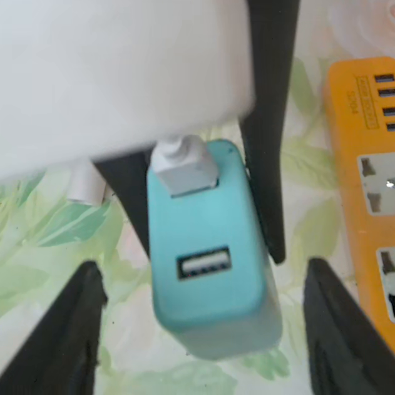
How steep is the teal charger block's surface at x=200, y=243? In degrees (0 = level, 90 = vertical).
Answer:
10°.
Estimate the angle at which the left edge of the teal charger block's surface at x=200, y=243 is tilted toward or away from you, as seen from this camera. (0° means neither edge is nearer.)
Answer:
Away from me by 10°.
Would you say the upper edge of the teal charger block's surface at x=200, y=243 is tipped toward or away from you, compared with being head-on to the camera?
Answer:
Away from me.
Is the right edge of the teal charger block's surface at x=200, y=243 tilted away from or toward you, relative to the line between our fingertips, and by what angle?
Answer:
Toward me by 9°.
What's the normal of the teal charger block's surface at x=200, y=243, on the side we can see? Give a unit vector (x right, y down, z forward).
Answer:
x=-0.17, y=-0.32, z=-0.93
